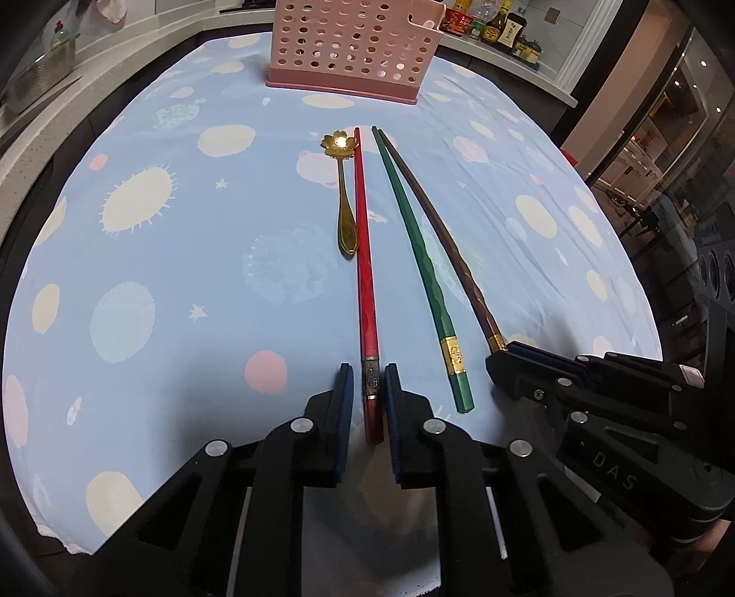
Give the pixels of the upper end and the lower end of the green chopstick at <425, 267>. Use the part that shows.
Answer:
<373, 126> and <466, 412>
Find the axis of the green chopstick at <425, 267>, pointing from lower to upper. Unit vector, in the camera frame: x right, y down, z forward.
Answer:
[-0.18, -0.89, 0.42]
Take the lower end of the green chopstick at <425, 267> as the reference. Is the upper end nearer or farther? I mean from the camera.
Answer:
farther
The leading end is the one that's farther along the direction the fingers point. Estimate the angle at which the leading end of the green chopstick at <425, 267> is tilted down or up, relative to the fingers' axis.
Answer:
49 degrees up
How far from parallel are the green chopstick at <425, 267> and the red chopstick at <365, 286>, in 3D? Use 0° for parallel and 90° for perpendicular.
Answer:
7 degrees
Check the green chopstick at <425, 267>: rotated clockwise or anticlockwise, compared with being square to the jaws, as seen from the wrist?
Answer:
anticlockwise
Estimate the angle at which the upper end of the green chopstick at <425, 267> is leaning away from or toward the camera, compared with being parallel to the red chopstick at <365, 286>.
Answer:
4 degrees toward the camera
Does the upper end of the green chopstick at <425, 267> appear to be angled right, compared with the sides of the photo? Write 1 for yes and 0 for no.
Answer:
0
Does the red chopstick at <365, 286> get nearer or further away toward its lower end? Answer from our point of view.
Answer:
nearer
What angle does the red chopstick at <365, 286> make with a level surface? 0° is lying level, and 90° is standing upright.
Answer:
1 degree
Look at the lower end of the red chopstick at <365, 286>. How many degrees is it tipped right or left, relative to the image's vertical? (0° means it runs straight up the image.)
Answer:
3 degrees right
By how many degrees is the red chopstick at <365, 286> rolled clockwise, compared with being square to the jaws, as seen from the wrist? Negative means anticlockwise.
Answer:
-4
